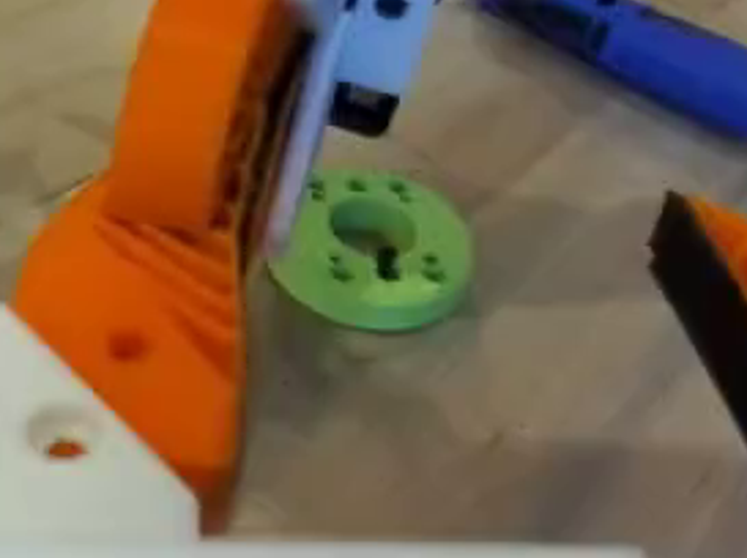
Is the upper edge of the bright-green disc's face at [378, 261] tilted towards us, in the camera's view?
No

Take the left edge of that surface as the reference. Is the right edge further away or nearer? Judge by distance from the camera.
Further away

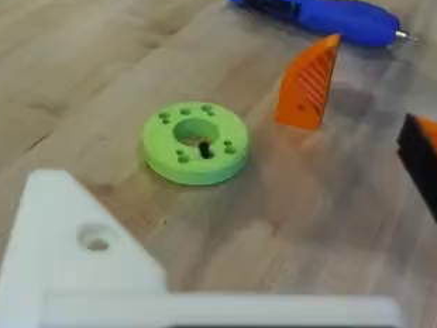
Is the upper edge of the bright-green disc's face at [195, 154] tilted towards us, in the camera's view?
No

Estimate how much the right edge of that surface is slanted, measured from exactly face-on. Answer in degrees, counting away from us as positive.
2

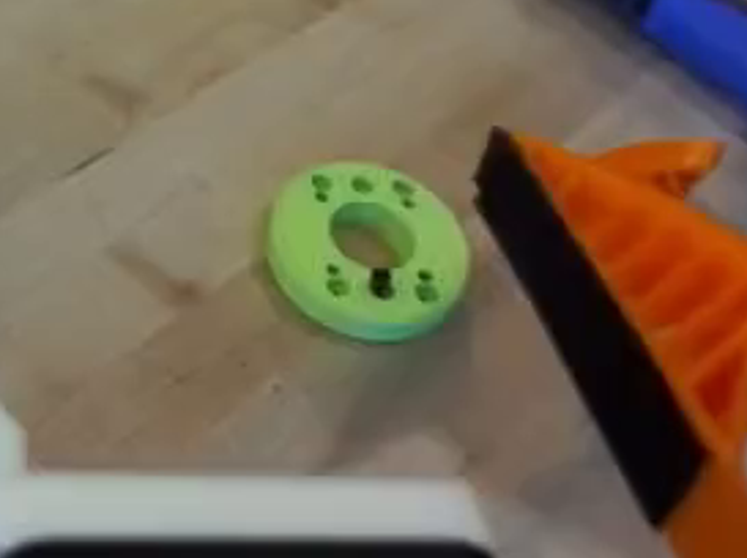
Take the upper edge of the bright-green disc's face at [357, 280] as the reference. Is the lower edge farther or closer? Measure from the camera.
Closer

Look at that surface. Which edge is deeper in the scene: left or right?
The right edge

